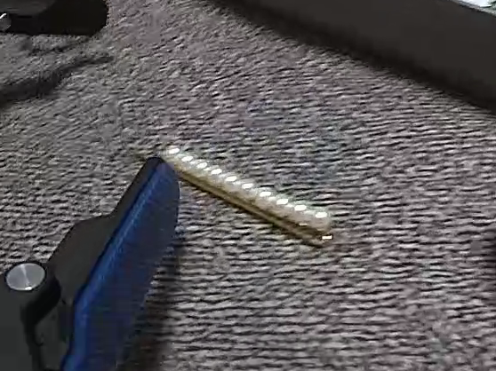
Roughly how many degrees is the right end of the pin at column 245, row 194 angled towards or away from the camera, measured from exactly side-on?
towards by 32 deg
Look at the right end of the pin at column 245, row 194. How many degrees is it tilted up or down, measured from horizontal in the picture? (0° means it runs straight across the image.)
down by 25 deg
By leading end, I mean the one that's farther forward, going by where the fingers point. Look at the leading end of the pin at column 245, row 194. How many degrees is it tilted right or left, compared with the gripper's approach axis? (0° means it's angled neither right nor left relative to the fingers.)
left by 60 deg
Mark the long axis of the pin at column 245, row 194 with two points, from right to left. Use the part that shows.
column 331, row 233 and column 160, row 152
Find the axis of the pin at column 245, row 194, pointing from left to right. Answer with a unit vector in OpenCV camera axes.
[0.78, 0.36, -0.51]
